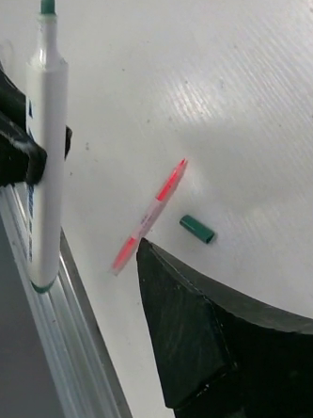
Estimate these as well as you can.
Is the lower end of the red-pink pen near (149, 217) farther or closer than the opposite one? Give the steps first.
Ends: lower (113, 273); upper (186, 160)
Axis, upper to lower (right, down, forward): (-0.51, 0.80, 0.33)
Result: Farther.
